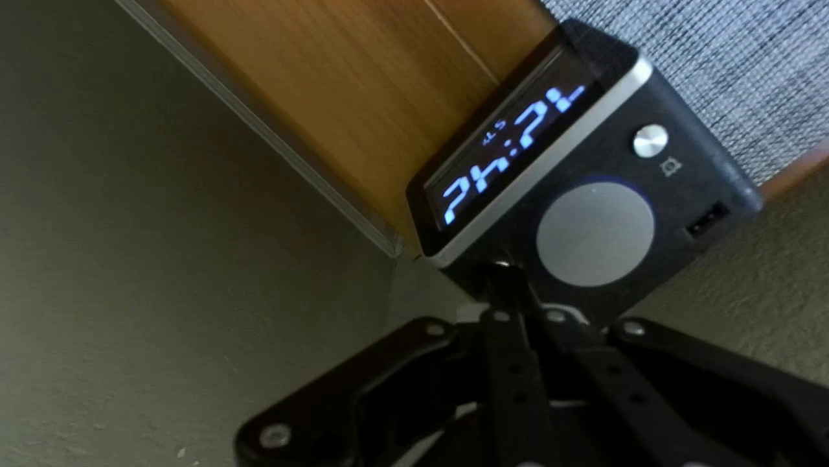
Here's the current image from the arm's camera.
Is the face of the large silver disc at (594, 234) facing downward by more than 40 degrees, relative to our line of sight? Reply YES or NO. NO
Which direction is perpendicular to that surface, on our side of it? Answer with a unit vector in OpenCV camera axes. x=-0.09, y=0.37, z=-0.92
